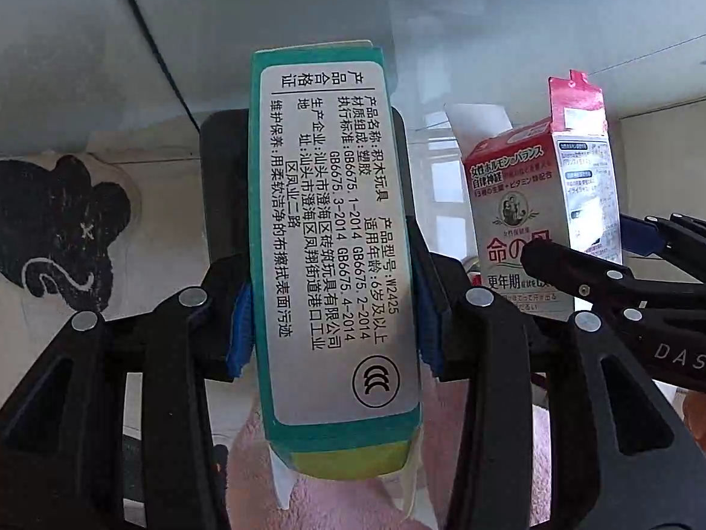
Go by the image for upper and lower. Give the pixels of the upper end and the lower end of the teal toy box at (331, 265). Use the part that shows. (320, 44) and (345, 480)
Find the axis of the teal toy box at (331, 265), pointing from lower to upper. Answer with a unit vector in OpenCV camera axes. x=-0.07, y=-1.00, z=0.01
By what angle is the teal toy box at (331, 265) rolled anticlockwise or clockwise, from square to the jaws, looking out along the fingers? 4° anticlockwise
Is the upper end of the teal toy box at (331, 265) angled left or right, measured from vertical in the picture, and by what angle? 3° left
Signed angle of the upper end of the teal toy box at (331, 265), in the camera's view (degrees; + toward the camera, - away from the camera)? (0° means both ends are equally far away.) -1
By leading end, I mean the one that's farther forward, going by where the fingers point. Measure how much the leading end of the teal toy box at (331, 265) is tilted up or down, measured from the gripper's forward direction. 54° up
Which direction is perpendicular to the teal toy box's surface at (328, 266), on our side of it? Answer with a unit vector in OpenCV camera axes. x=0.12, y=-0.02, z=-0.99
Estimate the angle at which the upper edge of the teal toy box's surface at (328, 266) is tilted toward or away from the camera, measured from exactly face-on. 1° away from the camera
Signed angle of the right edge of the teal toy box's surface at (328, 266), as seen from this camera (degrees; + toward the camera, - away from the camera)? -3
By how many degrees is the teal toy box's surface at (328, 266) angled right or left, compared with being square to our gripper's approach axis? 4° right
